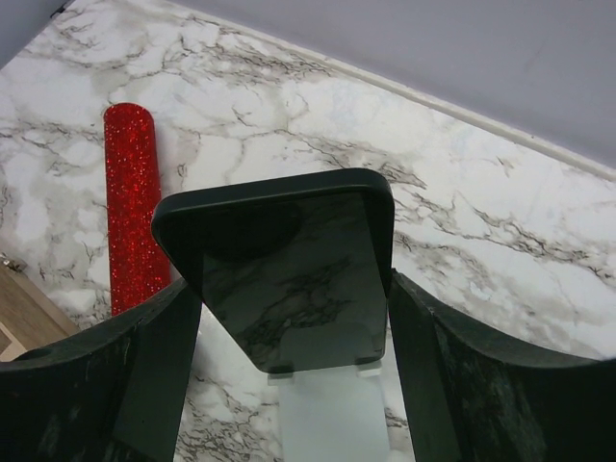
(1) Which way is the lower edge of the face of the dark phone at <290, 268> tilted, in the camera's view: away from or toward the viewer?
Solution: Away
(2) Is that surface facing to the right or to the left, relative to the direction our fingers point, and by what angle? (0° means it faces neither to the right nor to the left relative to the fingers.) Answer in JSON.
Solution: {"direction": "right", "degrees": 4}
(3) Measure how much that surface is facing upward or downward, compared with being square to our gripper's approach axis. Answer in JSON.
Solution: {"direction": "down", "degrees": 3}
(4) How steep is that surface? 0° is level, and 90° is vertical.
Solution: 75 degrees
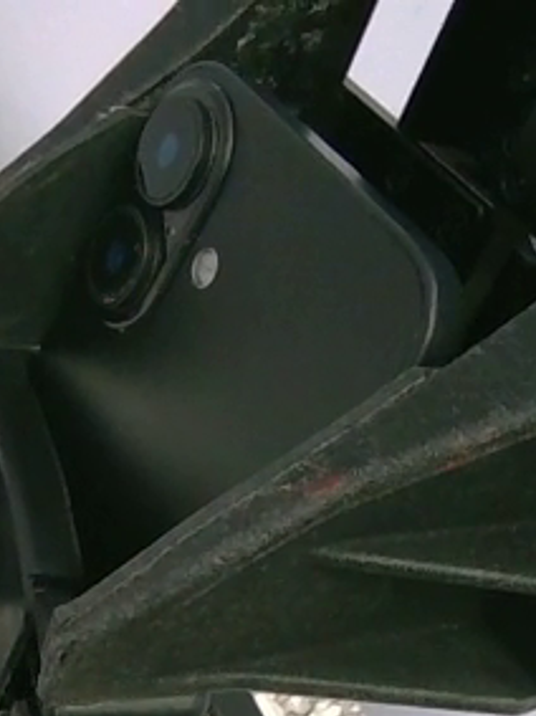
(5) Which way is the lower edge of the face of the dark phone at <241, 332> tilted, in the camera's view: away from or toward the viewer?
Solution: Toward
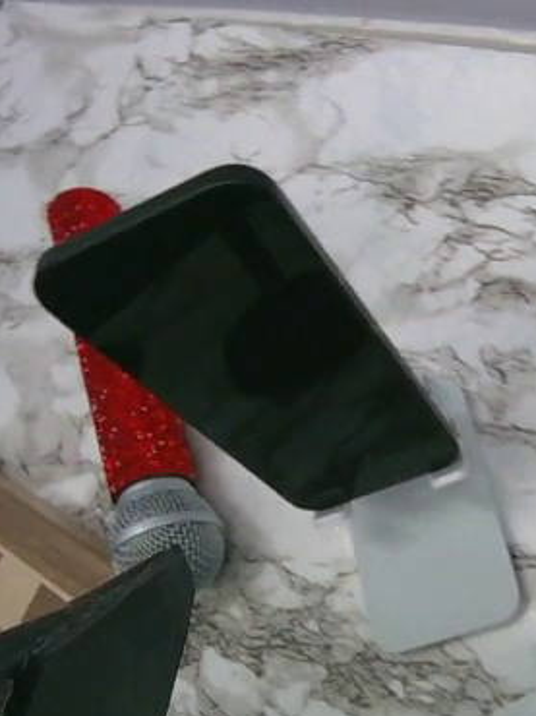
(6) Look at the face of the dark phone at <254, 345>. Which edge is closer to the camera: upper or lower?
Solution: The upper edge
